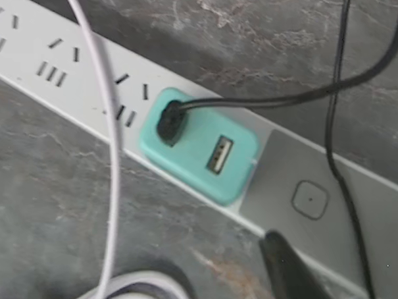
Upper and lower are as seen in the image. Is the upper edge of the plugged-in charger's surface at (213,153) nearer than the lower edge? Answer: no
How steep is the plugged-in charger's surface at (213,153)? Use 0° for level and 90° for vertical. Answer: 12°
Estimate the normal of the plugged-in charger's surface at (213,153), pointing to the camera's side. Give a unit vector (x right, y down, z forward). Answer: x=0.04, y=-0.26, z=-0.97
